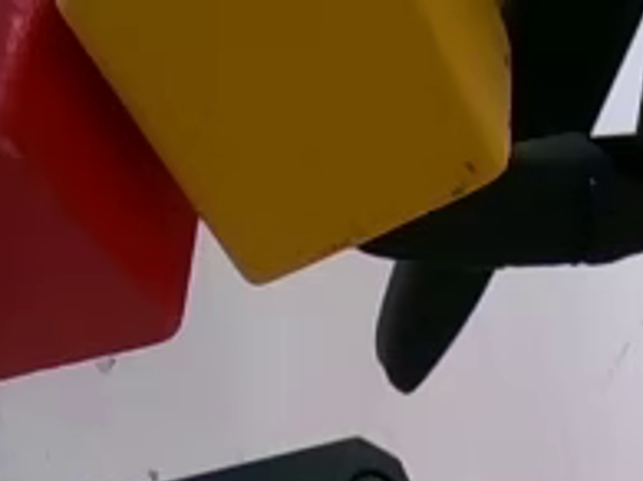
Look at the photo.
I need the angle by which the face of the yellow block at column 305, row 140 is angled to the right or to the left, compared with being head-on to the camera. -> To the left by 6°
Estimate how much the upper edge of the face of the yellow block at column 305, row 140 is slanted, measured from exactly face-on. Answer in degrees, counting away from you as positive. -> -27
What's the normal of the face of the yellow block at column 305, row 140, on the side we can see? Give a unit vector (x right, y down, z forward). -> x=-0.09, y=0.51, z=-0.86
